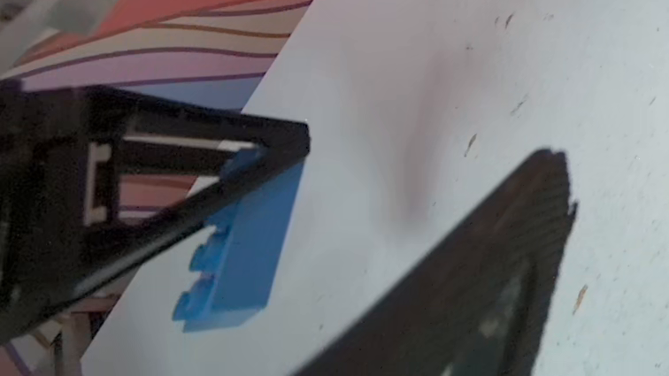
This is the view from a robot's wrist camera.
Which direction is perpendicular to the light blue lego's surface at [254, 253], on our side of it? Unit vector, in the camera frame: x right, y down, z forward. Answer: x=0.46, y=-0.16, z=-0.87
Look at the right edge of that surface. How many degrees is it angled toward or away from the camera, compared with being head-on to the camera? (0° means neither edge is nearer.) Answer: 24 deg away from the camera
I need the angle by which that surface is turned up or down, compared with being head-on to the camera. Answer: 7 deg up
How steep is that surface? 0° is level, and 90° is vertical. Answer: 90 deg
